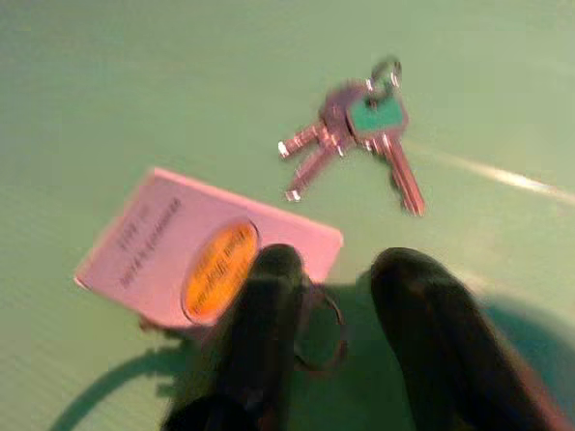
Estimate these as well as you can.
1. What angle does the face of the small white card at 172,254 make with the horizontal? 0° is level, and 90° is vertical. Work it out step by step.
Normal (right, down, forward): (-0.26, -0.47, -0.84)
Up: (-0.18, -0.44, -0.88)
Result: 5 deg
